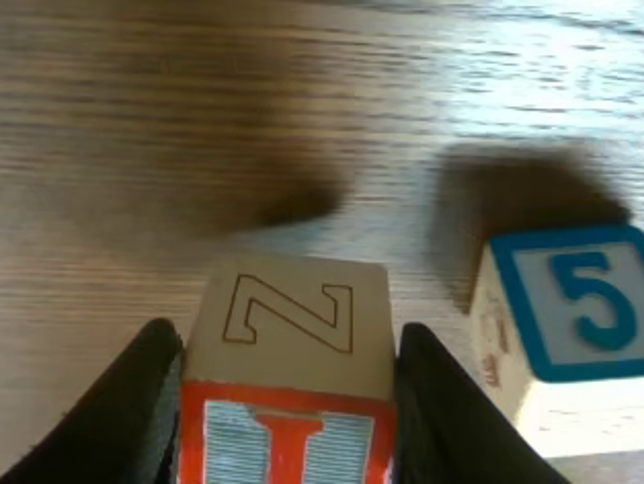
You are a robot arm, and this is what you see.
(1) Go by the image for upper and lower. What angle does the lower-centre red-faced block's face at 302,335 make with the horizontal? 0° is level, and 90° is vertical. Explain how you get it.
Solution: Normal (right, down, forward): x=0.13, y=-0.76, z=-0.64
Up: x=0.10, y=0.79, z=-0.60
Result: 78°
